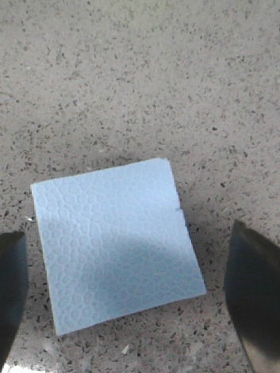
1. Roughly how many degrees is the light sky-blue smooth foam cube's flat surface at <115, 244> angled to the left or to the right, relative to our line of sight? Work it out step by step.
Normal (right, down, forward): [0.13, -0.24, -0.96]
Result: 4 degrees right
